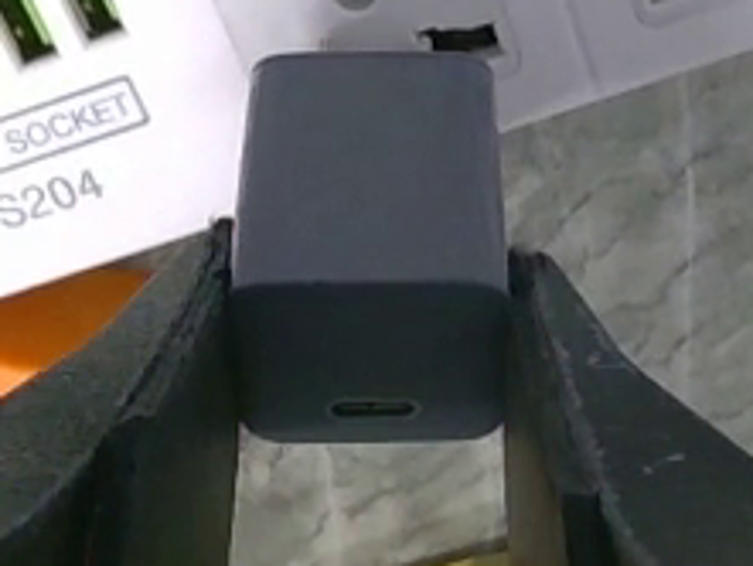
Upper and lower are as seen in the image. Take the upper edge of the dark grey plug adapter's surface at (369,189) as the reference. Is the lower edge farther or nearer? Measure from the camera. Nearer.
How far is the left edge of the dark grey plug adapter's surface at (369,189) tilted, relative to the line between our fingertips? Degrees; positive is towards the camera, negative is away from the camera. 0
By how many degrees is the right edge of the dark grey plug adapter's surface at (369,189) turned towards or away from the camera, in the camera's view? 2° towards the camera.
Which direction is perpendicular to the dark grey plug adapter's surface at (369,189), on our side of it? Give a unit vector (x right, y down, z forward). [-0.02, -0.60, -0.80]
